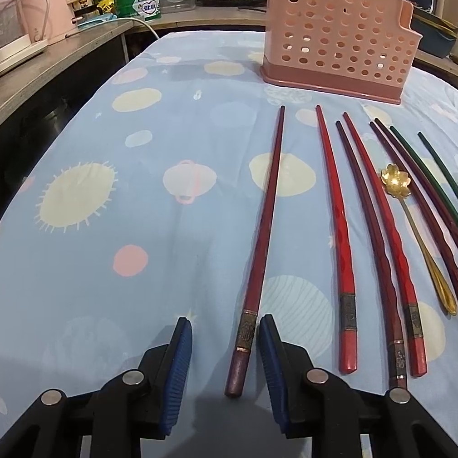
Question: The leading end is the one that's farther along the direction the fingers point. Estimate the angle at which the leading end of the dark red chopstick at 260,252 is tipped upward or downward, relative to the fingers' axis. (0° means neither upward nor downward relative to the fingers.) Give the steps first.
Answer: Ends: upper 282,105; lower 231,397
Axis, lower to upper (right, down, forward): (0.21, -0.77, 0.60)
Fingers: (-0.03, -0.19, 0.98)
Result: 42° upward

